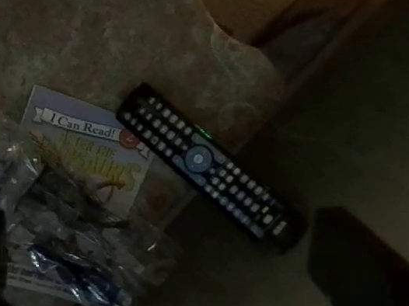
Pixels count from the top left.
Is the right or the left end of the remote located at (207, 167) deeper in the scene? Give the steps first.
Ends: right (295, 244); left (127, 96)
Axis, left to right (right, down, forward): x=0.73, y=0.66, z=-0.19
Result: the left end

